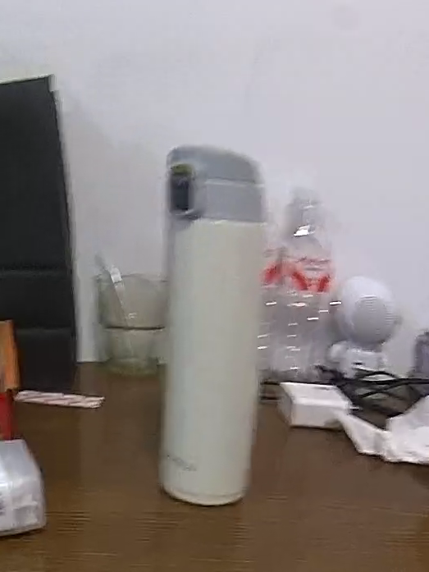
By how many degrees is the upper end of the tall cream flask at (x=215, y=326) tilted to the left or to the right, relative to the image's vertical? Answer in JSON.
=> {"direction": "right", "degrees": 2}
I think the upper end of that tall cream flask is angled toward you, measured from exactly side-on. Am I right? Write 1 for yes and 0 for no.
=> 1
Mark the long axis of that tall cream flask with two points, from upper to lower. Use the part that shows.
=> (x=214, y=146) and (x=200, y=506)
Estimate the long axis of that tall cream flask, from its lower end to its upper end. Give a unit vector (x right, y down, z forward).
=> (0.05, -0.98, -0.17)
